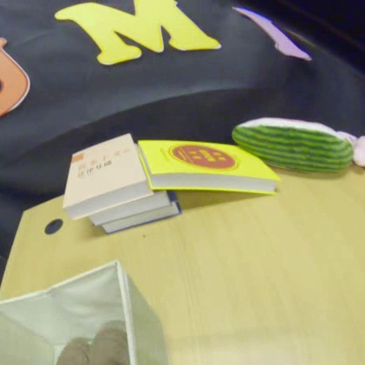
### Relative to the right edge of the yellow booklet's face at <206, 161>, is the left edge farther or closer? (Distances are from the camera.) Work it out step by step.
Normal (right, down, forward): x=0.11, y=-0.85, z=-0.52
Result: Closer

